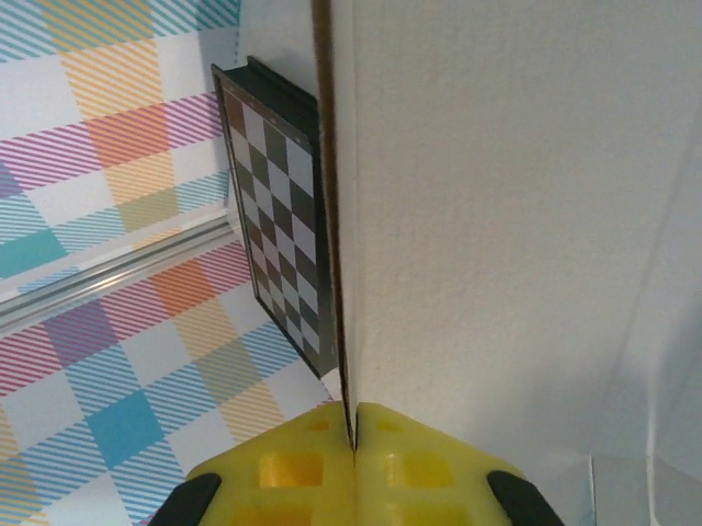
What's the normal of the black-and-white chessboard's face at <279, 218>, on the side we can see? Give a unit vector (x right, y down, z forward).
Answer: x=-0.79, y=0.41, z=-0.45
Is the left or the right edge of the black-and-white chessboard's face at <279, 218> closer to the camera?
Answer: Right
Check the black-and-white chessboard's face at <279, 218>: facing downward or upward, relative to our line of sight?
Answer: Down
